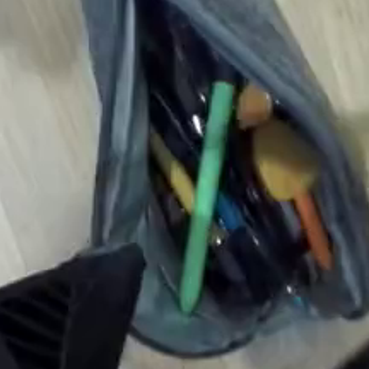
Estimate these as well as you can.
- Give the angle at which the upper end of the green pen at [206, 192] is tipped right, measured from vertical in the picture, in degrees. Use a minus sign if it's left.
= 10
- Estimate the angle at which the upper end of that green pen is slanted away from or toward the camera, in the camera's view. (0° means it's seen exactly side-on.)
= 5 degrees toward
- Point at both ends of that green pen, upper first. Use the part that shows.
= [227, 70] and [185, 313]
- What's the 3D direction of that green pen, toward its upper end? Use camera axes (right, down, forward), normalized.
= (0.17, -0.98, -0.08)
